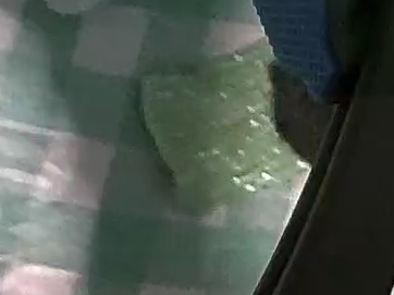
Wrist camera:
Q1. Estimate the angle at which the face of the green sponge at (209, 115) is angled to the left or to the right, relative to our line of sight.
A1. 7 deg right

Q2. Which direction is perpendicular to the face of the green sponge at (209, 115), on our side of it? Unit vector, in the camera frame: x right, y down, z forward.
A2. x=0.10, y=0.01, z=-0.99

